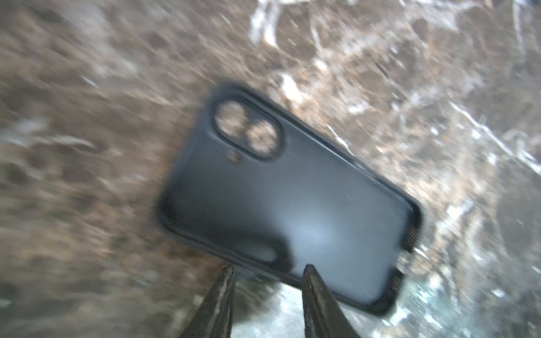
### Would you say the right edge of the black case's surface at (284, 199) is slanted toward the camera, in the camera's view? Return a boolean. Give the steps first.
Normal (right, down, forward): (0.28, -0.01, -0.96)
Result: False

